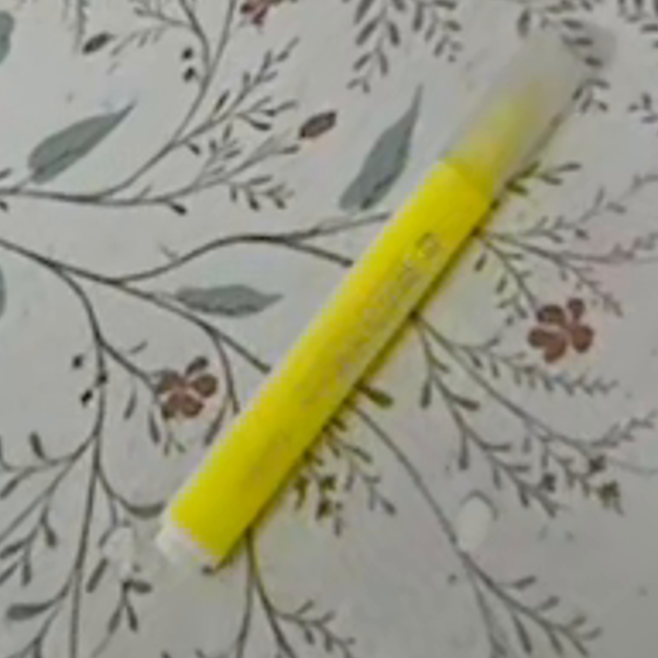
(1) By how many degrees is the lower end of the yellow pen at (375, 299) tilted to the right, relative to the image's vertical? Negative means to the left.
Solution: -37
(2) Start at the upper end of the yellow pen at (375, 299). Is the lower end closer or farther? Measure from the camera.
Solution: Closer.
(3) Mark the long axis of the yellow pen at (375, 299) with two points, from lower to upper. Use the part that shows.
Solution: (187, 545) and (565, 51)
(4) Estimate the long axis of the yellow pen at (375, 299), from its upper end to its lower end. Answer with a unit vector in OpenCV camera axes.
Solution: (-0.62, 0.76, -0.20)
